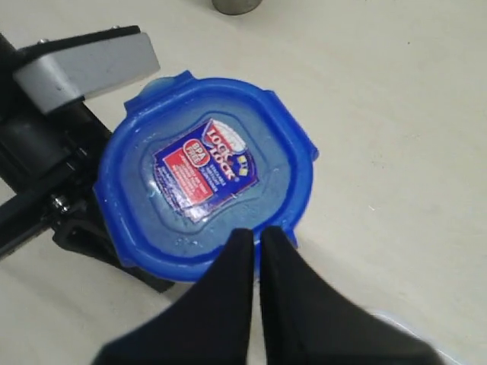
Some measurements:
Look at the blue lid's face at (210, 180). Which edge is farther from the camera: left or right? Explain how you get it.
Normal (right, down, forward): (-0.11, -0.35, -0.93)
Result: left
